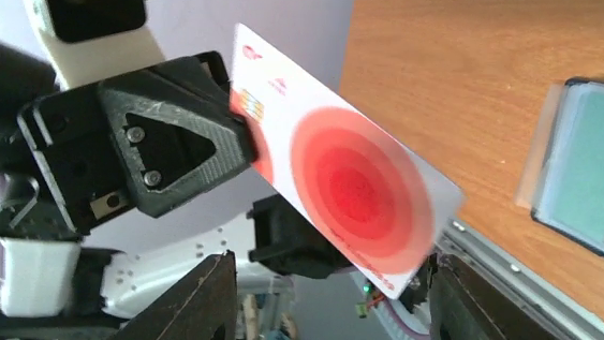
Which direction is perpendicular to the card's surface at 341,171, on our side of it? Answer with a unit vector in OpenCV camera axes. (-0.72, 0.40, -0.57)
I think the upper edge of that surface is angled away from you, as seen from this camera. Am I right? no
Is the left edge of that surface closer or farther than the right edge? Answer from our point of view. farther
